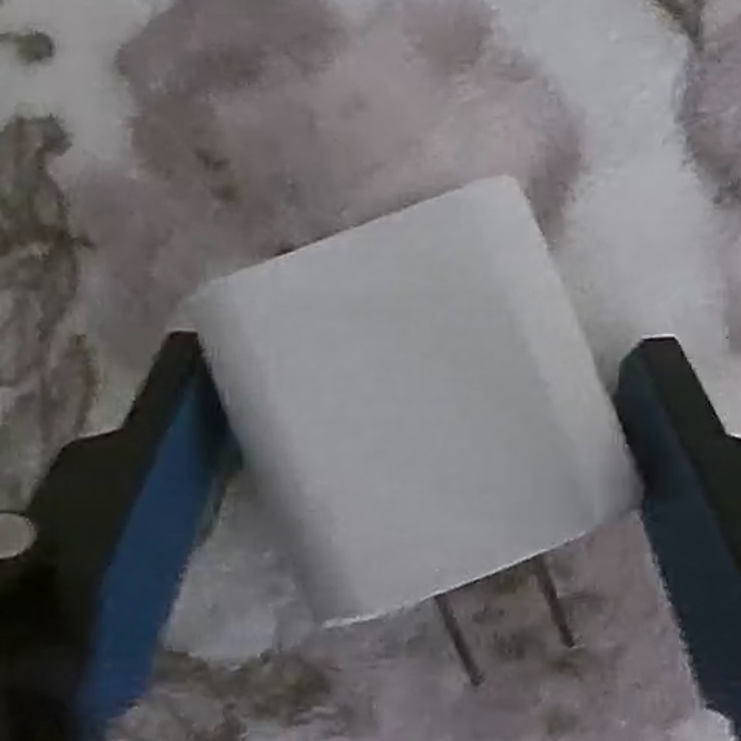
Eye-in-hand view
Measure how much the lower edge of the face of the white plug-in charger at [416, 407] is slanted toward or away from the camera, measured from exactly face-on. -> 0°.
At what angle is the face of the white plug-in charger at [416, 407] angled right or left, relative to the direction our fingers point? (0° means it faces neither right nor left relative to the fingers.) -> 0°.
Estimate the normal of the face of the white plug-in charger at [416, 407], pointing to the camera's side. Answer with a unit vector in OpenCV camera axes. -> [-0.03, -0.04, -1.00]
